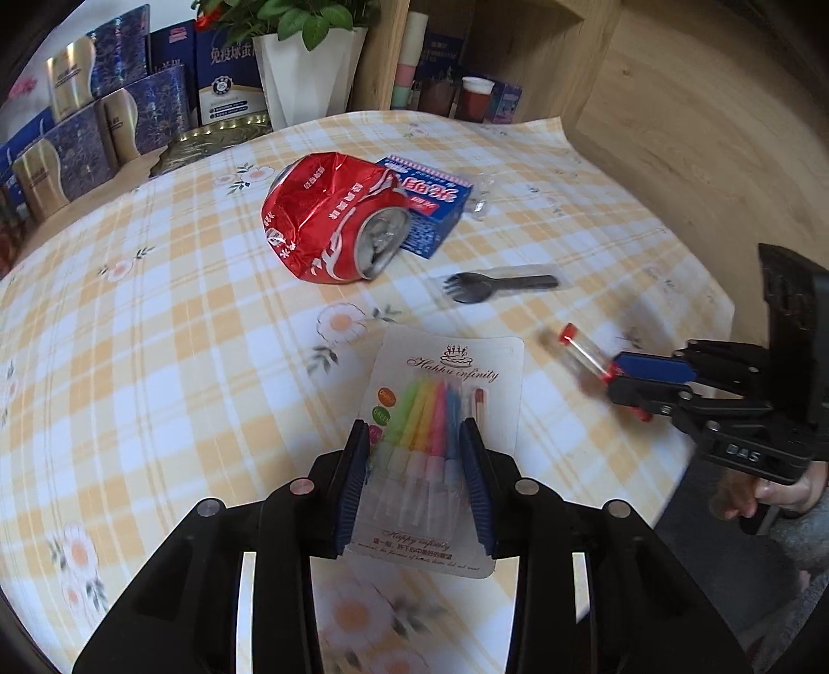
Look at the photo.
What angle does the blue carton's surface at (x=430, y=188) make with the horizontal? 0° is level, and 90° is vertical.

2 degrees

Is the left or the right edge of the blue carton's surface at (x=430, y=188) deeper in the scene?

The right edge

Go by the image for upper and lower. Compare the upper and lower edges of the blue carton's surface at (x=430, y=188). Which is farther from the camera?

The upper edge

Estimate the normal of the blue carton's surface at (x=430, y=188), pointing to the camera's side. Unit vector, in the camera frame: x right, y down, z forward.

x=0.20, y=-0.53, z=-0.82

